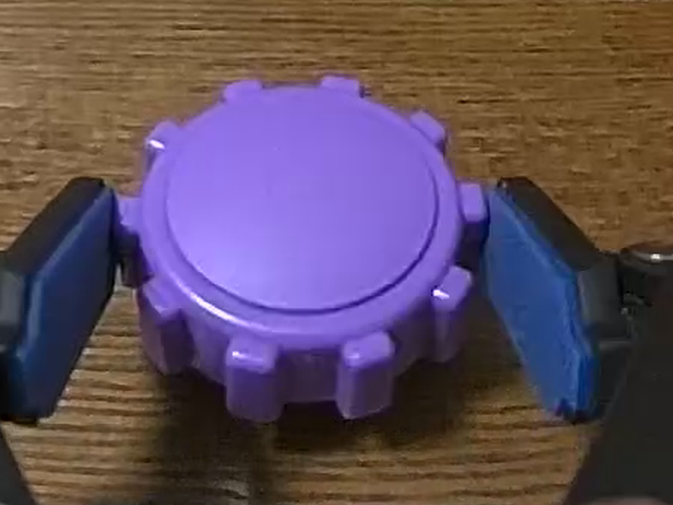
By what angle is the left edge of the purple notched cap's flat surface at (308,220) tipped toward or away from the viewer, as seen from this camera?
0°.
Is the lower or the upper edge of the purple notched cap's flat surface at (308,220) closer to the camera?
The lower edge.
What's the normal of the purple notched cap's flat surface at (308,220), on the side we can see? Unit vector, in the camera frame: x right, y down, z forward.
(0.01, -0.51, -0.86)
